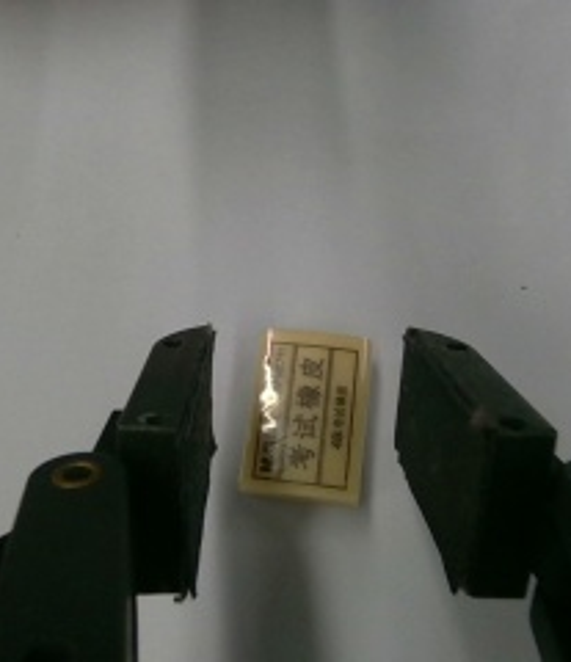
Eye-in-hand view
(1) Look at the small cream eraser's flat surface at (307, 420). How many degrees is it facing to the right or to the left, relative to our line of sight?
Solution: 0°
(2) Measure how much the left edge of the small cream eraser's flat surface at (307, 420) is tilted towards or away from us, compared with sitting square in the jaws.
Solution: away by 6°
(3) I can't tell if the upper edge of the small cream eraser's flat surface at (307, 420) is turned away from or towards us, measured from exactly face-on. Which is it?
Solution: away
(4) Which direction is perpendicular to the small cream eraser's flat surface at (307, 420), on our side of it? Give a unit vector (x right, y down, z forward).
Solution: [-0.04, -0.35, -0.93]
